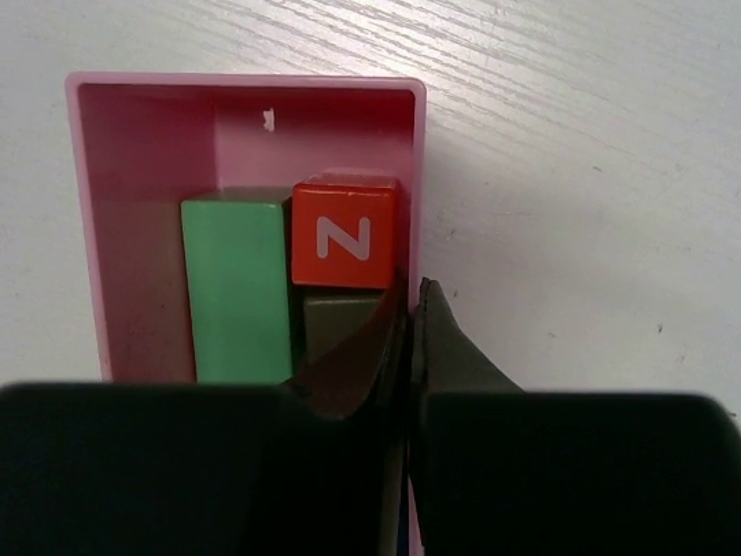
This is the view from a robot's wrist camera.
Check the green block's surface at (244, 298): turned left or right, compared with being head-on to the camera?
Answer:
Left.
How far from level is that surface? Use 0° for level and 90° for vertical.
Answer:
4°.
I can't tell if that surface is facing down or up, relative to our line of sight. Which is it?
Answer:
Down.
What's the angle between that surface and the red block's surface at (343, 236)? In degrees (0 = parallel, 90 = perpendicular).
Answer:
1°.
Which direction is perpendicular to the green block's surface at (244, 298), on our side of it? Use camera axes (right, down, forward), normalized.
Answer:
[-0.12, 0.28, -0.95]
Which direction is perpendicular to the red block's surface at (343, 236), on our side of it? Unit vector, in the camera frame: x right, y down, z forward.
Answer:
[-0.12, 0.29, -0.95]
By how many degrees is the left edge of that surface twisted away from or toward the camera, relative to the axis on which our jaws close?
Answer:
0°.
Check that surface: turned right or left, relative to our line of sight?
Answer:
Left.
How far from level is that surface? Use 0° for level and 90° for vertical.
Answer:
5°.
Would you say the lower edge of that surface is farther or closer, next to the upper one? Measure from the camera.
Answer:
Farther.
